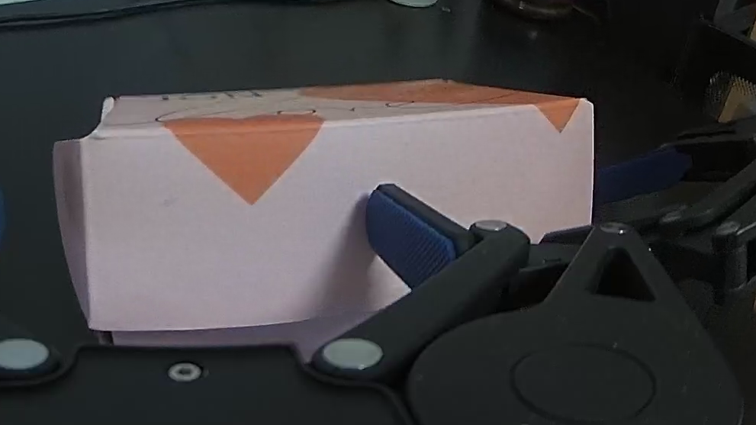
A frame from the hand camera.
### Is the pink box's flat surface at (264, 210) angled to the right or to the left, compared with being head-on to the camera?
right

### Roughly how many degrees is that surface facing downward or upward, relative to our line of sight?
8 deg down

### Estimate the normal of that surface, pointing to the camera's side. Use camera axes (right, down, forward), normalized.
(0.34, 0.14, -0.93)

